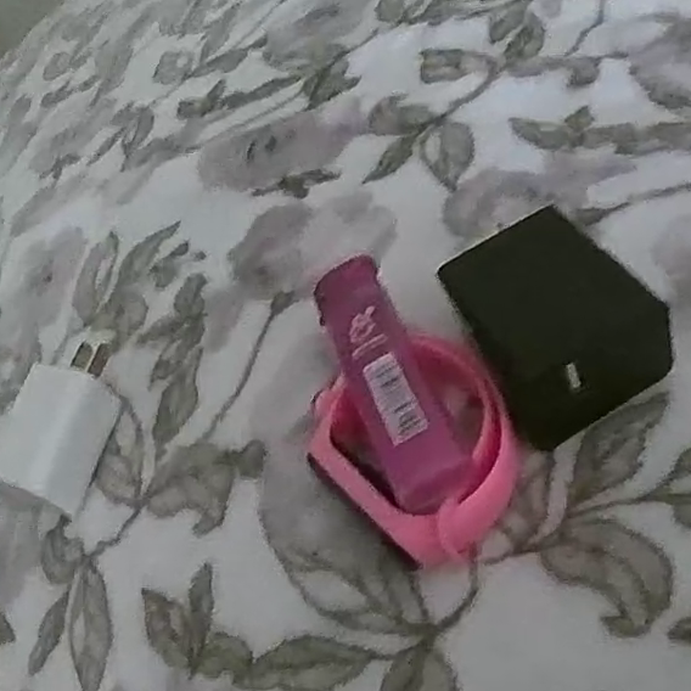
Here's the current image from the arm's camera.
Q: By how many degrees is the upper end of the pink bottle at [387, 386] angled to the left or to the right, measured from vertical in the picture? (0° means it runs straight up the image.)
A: 22° to the left
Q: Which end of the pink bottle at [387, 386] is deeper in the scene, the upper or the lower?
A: the upper end
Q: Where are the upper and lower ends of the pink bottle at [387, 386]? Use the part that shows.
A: [340, 263] and [438, 507]
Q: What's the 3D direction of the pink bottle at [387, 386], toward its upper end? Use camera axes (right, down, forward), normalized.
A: [-0.26, -0.66, 0.71]
